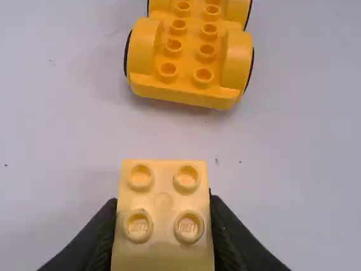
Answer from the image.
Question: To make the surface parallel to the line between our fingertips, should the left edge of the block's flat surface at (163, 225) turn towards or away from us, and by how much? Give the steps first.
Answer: Normal (right, down, forward): [0.07, -0.47, -0.88]
Line between the fingertips: [1.00, -0.01, 0.07]
Result: turn it away from us by 1°

